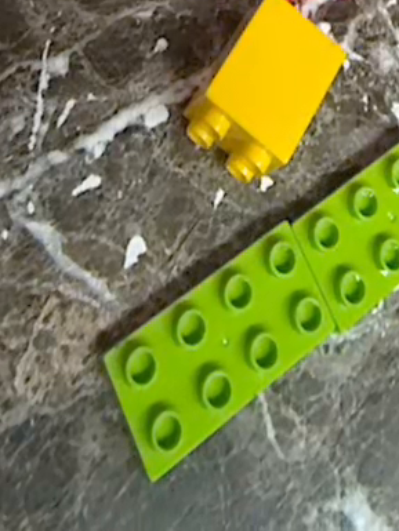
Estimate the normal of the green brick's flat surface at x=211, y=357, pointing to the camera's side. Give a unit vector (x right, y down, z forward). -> [0.22, -0.09, -0.97]
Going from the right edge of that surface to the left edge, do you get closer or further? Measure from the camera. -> Closer.
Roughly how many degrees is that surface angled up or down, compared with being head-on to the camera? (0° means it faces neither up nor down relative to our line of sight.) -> Up by 2°.
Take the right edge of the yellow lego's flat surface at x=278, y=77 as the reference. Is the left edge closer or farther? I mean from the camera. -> Closer.
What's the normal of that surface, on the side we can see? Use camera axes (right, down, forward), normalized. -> [0.23, -0.06, -0.97]
